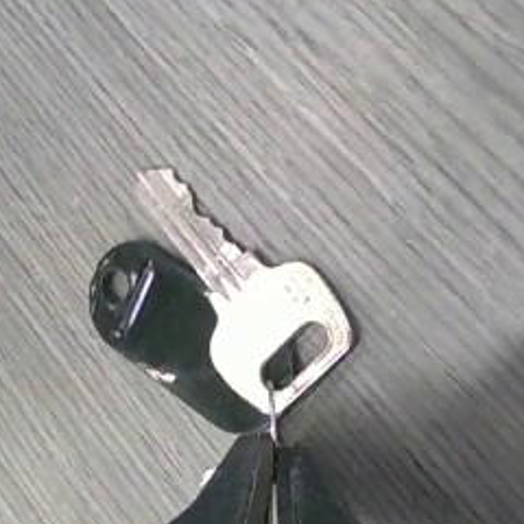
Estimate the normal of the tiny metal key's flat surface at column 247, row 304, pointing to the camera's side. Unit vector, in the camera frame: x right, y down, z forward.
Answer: (-0.52, -0.07, -0.85)
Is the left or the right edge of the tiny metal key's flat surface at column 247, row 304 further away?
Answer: left
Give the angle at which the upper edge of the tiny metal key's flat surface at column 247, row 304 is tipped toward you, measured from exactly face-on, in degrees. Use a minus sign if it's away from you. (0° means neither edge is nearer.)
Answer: -2
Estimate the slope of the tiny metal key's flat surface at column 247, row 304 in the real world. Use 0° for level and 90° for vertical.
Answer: 5 deg
